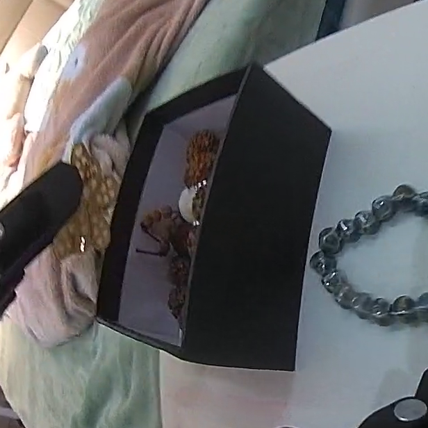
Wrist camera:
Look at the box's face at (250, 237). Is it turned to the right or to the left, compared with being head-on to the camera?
Right
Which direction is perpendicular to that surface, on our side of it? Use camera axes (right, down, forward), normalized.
(0.56, -0.04, -0.83)
